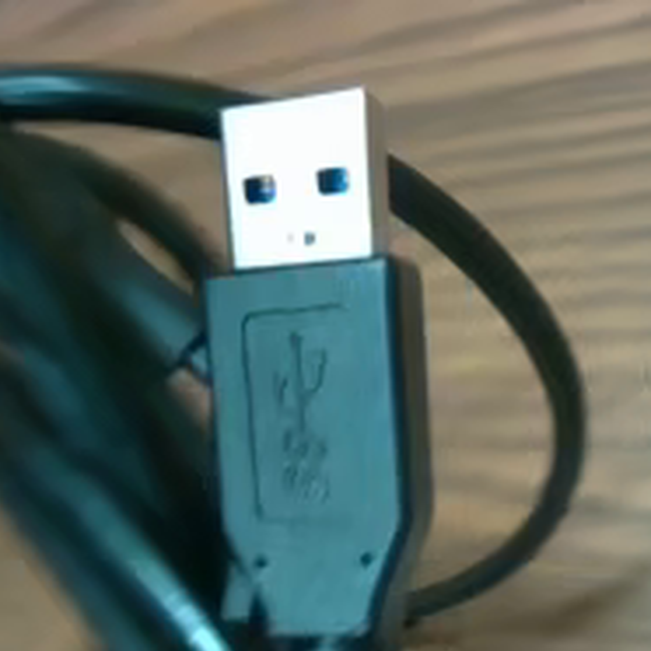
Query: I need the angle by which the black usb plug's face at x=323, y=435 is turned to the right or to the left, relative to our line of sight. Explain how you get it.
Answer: Normal (right, down, forward): (-0.31, -0.20, -0.93)
Result: Left by 18°.
